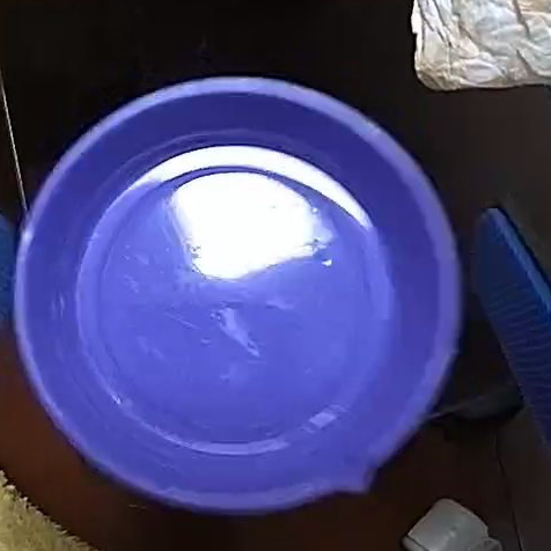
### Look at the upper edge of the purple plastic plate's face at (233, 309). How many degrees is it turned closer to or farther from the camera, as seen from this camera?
Farther by 2°

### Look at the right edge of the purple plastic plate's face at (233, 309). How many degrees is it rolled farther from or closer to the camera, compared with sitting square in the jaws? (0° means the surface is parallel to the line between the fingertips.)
Closer by 1°

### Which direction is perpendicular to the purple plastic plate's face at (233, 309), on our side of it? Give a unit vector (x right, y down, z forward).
x=0.03, y=-0.09, z=-1.00

